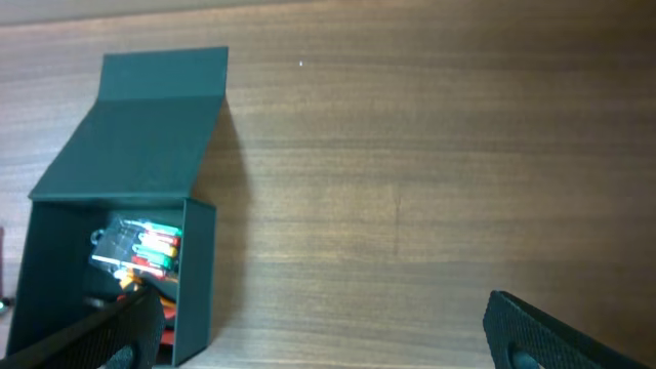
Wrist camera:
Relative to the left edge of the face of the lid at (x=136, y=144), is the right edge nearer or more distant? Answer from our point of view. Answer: Nearer
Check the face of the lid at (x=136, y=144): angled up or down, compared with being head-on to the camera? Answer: Up
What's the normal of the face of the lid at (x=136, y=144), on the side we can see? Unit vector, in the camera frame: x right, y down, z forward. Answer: x=-0.07, y=-0.62, z=-0.78
